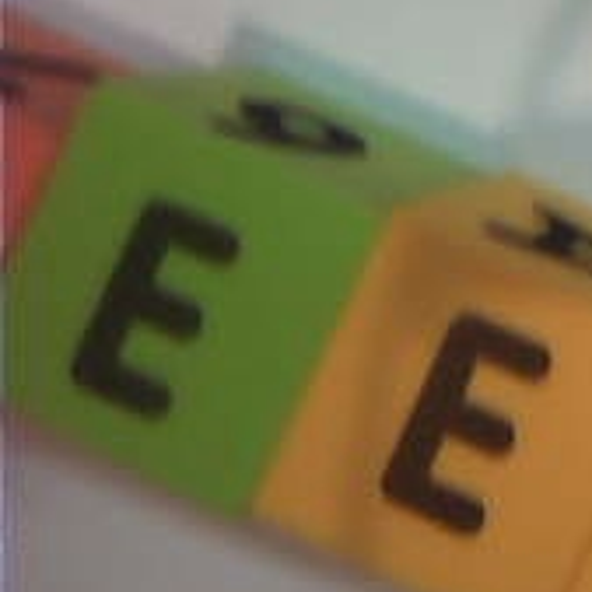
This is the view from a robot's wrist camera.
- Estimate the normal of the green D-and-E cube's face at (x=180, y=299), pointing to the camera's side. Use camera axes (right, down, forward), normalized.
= [-0.42, 0.15, -0.89]
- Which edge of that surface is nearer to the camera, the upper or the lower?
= Upper
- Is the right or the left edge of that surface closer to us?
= Right
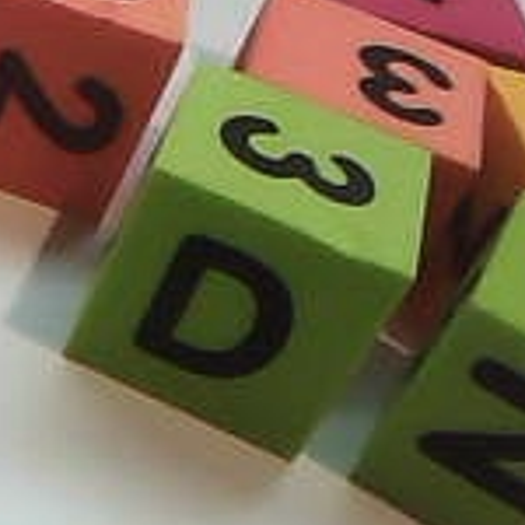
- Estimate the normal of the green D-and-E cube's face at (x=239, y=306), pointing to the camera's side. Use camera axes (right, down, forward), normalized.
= [-0.14, 0.53, -0.83]
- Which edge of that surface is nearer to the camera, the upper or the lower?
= Upper
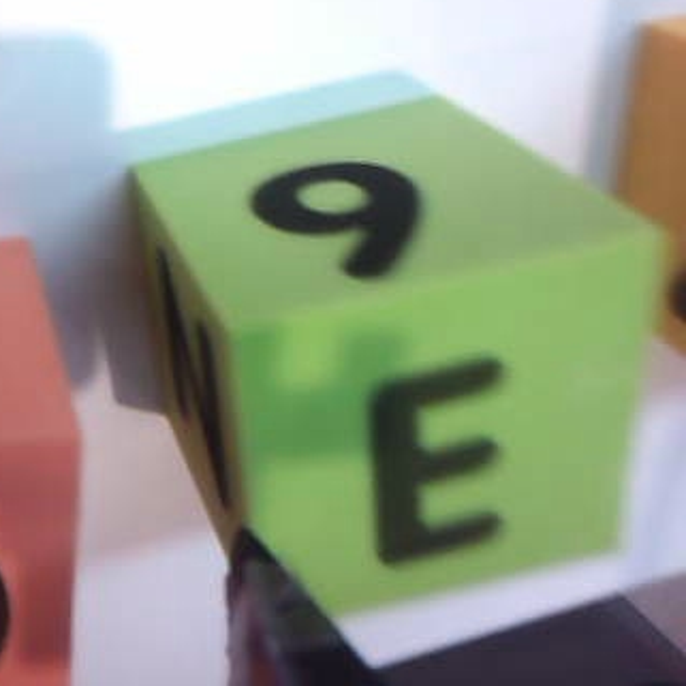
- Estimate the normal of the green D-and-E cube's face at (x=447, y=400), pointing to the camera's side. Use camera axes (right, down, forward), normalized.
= [0.39, 0.53, -0.75]
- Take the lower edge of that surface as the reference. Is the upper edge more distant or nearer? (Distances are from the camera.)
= Nearer
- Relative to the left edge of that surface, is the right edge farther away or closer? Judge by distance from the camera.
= Farther away
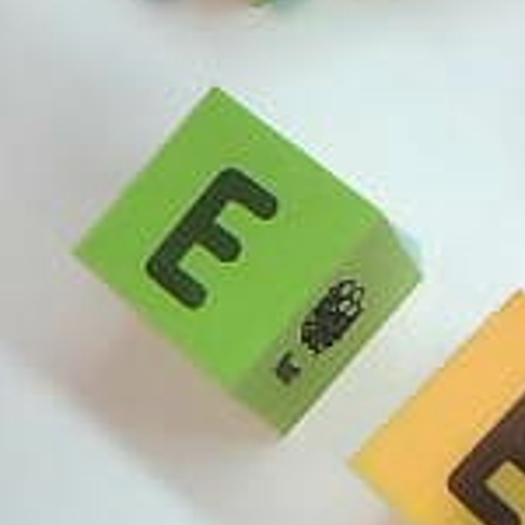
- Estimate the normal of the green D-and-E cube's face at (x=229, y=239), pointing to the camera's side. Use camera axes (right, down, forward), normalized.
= [-0.25, -0.30, -0.92]
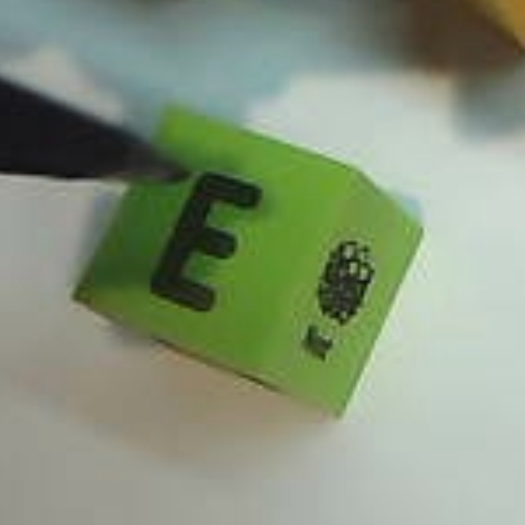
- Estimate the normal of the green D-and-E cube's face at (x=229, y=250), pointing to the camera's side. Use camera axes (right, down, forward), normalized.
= [-0.38, -0.29, -0.88]
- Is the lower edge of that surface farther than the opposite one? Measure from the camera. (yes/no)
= No
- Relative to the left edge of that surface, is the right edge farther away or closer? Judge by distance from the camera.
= Closer
